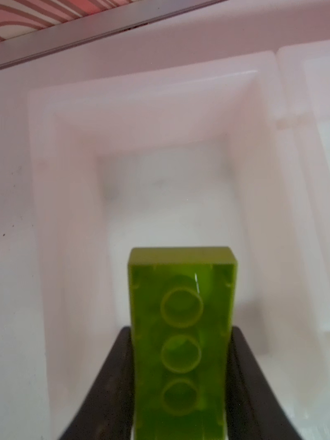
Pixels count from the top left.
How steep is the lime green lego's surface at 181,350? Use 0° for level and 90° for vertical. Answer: 16 degrees.
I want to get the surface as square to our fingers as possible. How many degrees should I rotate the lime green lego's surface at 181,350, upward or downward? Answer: Turn it downward by 21 degrees.
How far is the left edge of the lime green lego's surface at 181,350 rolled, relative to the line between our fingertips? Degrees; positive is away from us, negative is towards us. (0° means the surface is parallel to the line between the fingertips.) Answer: 0
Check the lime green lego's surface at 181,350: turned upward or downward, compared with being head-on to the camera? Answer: Downward.
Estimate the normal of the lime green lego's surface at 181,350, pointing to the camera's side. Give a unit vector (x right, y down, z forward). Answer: [-0.04, 0.21, -0.98]
